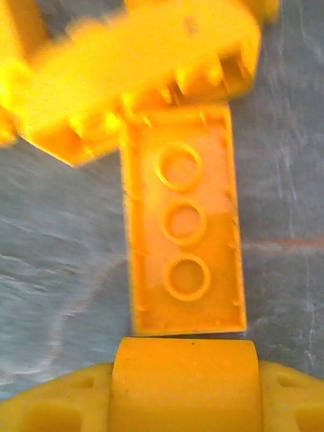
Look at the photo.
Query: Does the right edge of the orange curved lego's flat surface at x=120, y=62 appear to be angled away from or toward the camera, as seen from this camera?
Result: toward
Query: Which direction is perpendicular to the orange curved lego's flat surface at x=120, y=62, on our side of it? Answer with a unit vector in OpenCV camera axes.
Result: [-0.14, -0.05, -0.99]
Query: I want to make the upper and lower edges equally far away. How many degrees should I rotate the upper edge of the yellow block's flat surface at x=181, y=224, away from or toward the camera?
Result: turn it 4° toward the camera
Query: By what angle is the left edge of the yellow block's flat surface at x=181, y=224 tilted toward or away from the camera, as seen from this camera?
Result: 4° away
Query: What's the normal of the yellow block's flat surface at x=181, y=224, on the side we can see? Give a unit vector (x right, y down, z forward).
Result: [-0.13, -0.10, -0.99]
